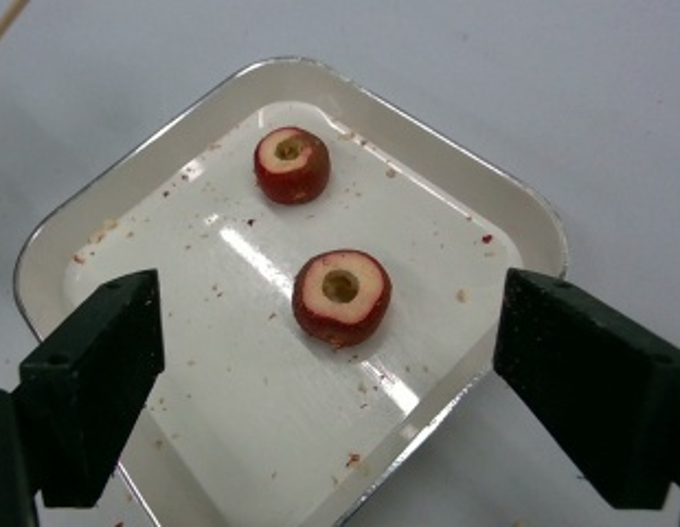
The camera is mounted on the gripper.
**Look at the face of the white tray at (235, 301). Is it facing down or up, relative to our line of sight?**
up

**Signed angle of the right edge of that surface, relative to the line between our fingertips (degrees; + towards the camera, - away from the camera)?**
11

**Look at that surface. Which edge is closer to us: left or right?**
right

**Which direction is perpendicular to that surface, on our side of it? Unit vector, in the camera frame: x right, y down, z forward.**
[-0.08, -0.46, -0.88]

